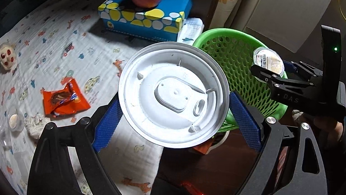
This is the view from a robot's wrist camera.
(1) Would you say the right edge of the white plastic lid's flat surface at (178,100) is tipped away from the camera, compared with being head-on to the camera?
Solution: yes
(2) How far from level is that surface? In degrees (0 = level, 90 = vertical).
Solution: 7 degrees
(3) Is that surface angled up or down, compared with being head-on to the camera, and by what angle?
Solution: 15 degrees up
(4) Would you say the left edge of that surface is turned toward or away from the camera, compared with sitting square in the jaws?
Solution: toward
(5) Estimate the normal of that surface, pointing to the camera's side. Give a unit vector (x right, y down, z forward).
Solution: [0.14, -0.28, -0.95]
